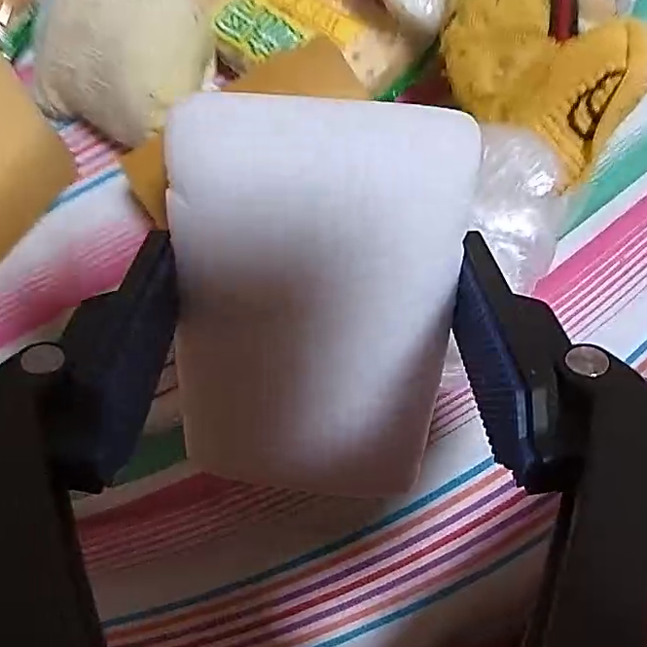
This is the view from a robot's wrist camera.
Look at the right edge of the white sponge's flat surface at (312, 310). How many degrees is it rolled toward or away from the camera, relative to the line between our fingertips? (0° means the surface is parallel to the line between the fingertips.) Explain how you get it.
Normal (right, down, forward): [-0.09, 0.56, -0.82]
Line between the fingertips: [1.00, 0.00, 0.02]
Result: 6° toward the camera
